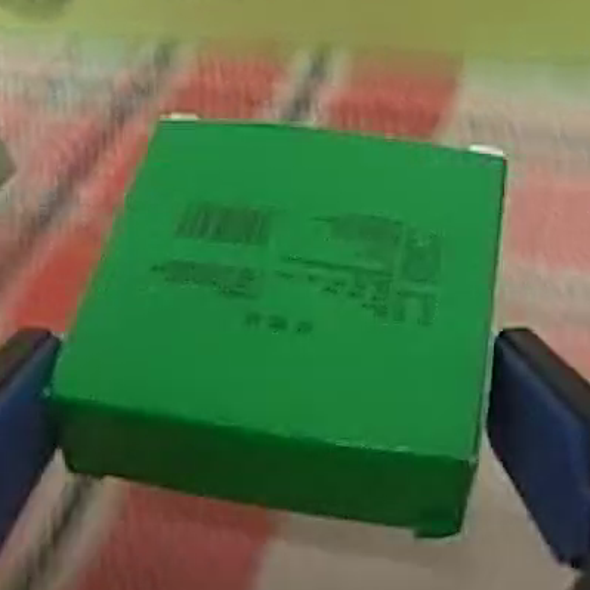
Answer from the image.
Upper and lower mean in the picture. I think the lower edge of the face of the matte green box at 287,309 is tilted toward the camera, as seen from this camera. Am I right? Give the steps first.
Normal (right, down, forward): [-0.04, -0.65, -0.76]
Result: Yes
